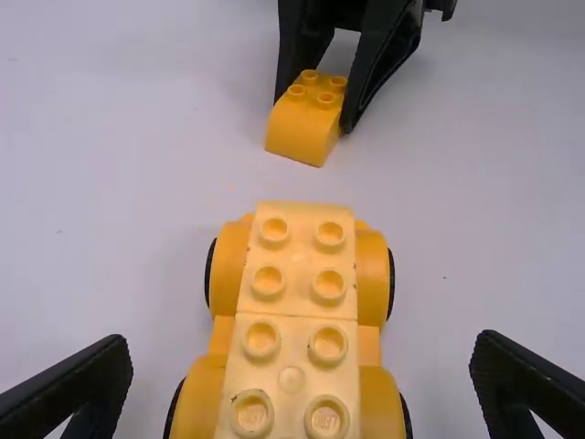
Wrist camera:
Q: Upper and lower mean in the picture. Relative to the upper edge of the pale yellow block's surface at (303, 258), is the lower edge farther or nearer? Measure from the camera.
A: nearer
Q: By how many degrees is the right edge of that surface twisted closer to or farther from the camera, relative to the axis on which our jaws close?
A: farther by 2 degrees
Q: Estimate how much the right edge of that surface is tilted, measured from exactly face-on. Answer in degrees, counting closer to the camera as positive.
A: -2
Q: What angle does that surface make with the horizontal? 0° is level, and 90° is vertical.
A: 1 degree
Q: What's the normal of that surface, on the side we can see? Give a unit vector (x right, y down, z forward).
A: (0.01, -0.62, -0.79)
